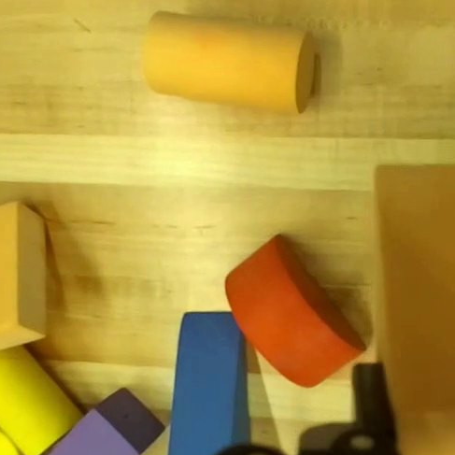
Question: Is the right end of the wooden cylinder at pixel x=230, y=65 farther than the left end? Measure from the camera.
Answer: no

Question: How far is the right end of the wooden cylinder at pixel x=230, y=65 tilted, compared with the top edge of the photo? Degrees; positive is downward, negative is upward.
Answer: 9

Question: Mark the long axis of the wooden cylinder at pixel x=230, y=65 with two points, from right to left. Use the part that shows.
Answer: x=314, y=79 and x=142, y=51

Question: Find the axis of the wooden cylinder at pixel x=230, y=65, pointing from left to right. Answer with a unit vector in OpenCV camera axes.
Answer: [0.94, 0.17, -0.31]

